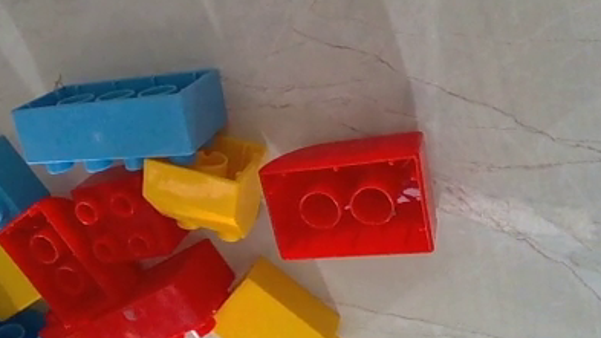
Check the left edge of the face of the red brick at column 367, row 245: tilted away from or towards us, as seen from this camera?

Away.

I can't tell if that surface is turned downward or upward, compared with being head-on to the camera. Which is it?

Down.

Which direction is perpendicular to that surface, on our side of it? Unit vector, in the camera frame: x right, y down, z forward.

[-0.26, 0.27, -0.93]

